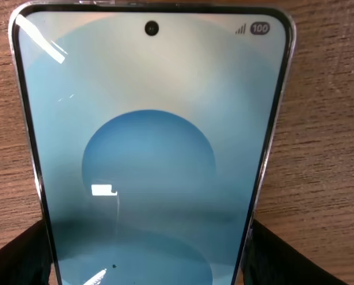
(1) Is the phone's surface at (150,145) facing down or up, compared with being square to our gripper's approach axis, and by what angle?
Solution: Up by 3 degrees.
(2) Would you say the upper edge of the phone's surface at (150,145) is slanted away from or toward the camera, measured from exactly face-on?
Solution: Toward.
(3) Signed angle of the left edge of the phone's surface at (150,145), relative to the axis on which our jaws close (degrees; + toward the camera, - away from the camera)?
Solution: 1
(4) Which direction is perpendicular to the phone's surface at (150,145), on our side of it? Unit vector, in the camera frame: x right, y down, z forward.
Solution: [0.12, 0.39, -0.91]
